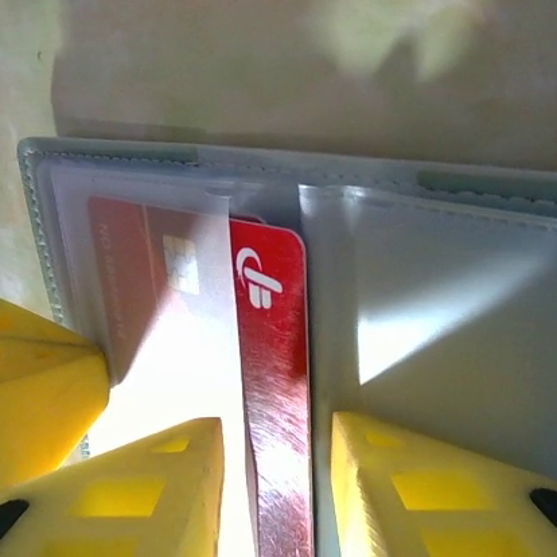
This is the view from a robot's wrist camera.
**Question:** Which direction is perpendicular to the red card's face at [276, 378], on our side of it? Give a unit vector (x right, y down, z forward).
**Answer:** [-0.58, 0.37, -0.73]

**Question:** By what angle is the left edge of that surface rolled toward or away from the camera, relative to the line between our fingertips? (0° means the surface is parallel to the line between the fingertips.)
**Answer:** 36° away from the camera

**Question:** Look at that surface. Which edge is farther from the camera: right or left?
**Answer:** the left edge

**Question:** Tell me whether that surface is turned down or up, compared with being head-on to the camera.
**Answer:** down

